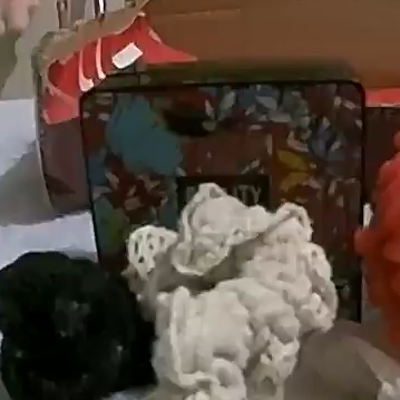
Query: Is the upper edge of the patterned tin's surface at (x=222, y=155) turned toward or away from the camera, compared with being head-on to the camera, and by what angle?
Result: 14° toward
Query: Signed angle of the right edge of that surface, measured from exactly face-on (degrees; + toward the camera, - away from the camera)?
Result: 7
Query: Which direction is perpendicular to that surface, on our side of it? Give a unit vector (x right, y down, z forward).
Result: (-0.14, 0.30, -0.94)
